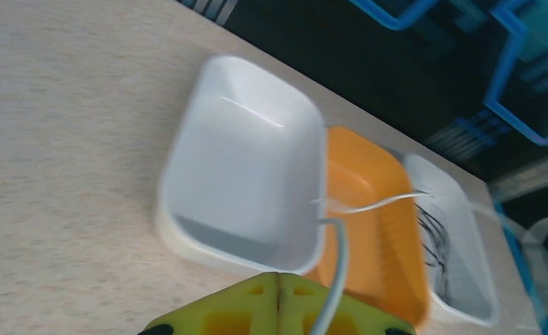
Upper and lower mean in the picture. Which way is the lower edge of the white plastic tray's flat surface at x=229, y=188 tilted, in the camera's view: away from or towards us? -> Towards.
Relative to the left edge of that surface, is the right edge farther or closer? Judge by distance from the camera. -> Farther.
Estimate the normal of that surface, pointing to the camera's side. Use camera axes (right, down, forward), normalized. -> x=0.53, y=-0.47, z=-0.71
